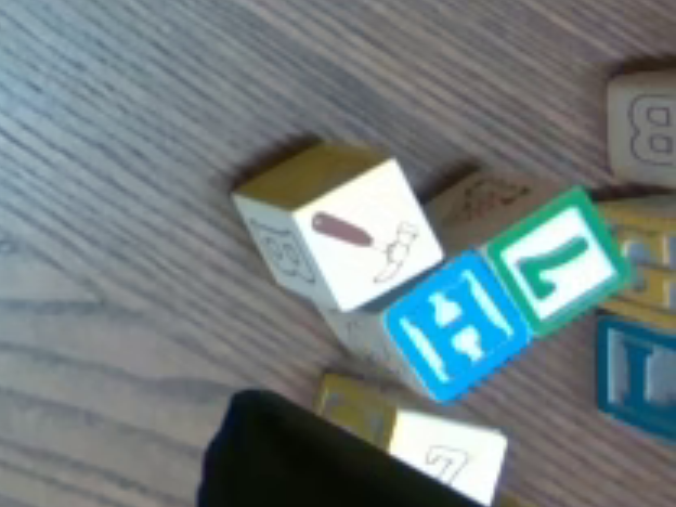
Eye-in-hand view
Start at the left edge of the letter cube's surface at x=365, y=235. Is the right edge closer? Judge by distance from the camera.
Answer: No.
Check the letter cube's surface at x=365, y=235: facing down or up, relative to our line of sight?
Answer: Down.
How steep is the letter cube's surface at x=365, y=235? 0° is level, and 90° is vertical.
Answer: 2°.
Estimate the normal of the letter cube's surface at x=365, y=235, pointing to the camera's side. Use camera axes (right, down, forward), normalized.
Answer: (0.55, 0.18, -0.82)
